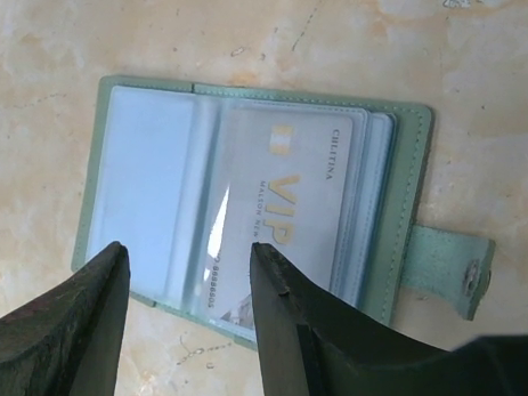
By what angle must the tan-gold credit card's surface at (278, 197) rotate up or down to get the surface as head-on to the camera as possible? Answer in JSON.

{"turn": "none", "degrees": 0}

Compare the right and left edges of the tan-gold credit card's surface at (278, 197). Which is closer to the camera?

right

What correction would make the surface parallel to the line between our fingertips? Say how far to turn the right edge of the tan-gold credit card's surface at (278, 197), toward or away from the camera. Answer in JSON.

{"turn": "away", "degrees": 34}

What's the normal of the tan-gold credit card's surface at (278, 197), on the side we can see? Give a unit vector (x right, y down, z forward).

(-0.44, -0.01, -0.90)

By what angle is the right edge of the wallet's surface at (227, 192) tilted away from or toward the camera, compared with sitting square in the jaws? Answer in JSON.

{"direction": "toward", "degrees": 35}

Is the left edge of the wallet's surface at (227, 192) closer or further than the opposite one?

further

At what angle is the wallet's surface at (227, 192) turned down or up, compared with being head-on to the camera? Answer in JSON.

{"direction": "up", "degrees": 1}

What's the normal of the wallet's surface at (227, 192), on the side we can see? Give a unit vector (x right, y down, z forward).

(-0.46, 0.00, -0.89)

